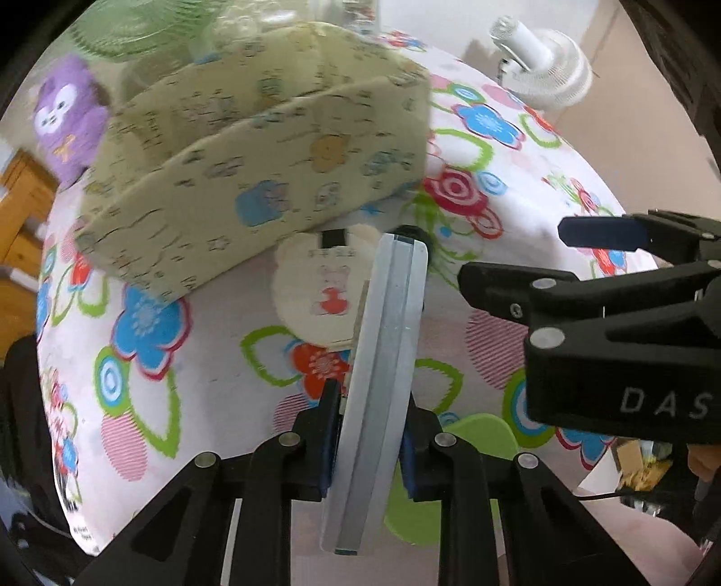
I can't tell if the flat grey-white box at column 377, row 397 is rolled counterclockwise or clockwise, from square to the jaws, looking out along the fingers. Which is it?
CW

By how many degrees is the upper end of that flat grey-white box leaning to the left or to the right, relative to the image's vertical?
right by 10 degrees

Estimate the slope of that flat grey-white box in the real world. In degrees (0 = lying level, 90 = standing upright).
0 degrees

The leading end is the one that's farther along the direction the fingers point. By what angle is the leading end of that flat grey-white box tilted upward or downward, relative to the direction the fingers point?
up by 60 degrees

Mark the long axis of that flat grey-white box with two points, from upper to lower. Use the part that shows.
column 402, row 235 and column 346, row 556

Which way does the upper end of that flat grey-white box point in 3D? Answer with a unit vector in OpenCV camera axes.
(0.17, -0.93, 0.33)

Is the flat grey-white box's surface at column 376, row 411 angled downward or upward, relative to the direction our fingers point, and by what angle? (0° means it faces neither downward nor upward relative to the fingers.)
up by 30 degrees

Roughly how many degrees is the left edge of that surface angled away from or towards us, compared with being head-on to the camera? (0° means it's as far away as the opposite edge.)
towards by 5 degrees

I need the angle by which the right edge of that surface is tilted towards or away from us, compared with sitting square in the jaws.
away by 2 degrees

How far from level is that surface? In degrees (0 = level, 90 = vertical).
1 degree

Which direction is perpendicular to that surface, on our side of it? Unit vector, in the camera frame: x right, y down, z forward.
(0.03, -0.33, -0.95)

